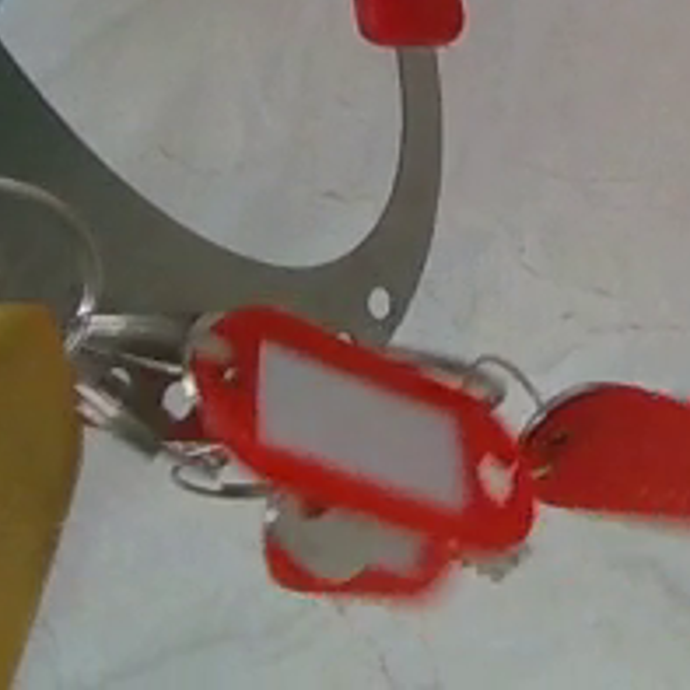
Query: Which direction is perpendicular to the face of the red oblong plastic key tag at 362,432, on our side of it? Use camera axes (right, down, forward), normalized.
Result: [0.47, -0.40, -0.79]
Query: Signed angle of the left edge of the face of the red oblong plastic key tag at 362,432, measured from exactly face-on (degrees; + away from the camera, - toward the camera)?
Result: -31
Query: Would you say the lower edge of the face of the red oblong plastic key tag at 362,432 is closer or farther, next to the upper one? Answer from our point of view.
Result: closer
